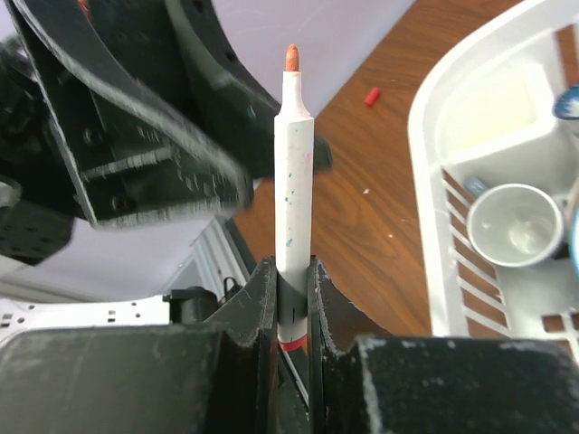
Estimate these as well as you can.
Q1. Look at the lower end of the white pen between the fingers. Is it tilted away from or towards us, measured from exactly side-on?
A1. Away from us.

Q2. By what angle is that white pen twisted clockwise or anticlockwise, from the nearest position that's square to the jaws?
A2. 0 deg.

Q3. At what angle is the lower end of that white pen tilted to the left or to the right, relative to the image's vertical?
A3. 0 deg.

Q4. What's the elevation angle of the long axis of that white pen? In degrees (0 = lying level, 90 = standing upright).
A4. 36 deg.

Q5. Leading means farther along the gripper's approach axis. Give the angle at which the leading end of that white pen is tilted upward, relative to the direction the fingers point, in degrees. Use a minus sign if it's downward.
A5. 60

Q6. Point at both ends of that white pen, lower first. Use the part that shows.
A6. (293, 350) and (293, 44)

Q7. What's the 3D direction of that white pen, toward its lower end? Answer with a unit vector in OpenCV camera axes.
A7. x=0.00, y=0.94, z=0.33

